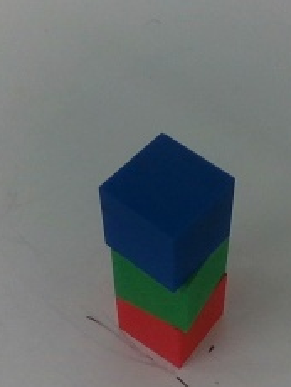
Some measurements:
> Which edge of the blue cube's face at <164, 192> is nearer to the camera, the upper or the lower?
Lower.
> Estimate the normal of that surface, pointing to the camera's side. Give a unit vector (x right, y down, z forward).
(0.01, -0.58, -0.81)
